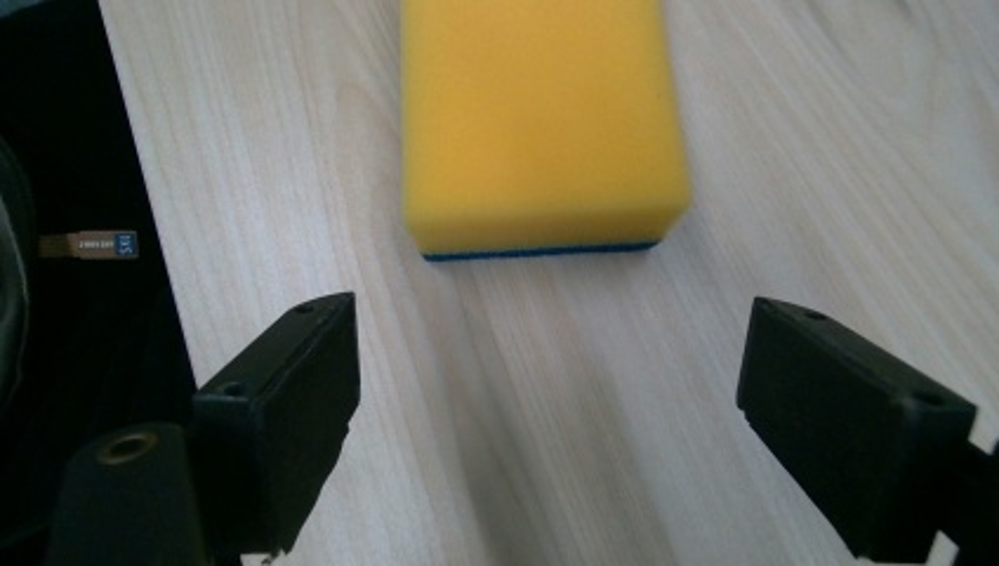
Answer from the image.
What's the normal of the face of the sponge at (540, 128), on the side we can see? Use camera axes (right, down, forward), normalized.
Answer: [-0.02, -0.22, -0.98]
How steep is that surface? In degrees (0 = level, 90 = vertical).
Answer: 1 deg
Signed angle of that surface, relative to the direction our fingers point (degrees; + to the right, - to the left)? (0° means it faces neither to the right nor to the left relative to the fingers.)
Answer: -2
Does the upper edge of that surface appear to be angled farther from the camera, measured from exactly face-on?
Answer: Yep
